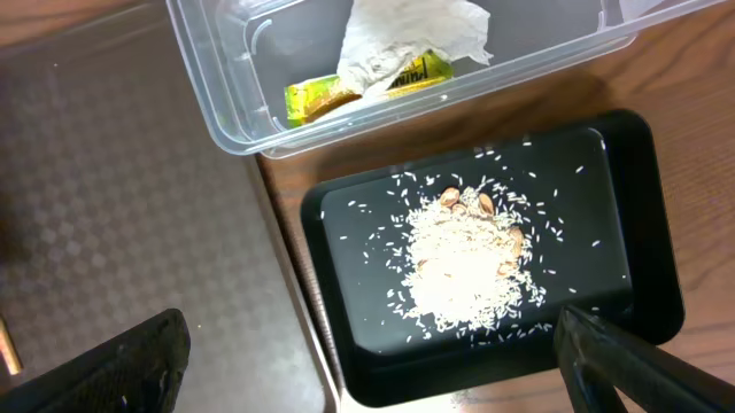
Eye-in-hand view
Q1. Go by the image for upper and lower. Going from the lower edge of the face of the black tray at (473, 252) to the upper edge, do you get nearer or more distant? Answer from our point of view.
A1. Nearer

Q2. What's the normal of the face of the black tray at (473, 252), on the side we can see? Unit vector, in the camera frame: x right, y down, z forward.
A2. x=0.00, y=0.10, z=-1.00

